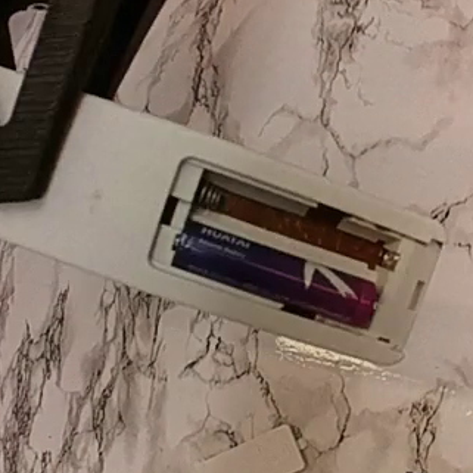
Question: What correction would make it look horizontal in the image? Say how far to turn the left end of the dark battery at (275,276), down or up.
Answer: turn it down by 19°

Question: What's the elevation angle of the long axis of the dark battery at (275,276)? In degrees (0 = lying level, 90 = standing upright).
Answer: 43°

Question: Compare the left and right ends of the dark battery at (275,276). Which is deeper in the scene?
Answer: the right end

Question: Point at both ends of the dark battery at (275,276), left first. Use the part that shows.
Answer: (176,240) and (375,310)

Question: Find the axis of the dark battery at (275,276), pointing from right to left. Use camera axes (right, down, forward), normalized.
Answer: [-0.94, -0.34, -0.07]

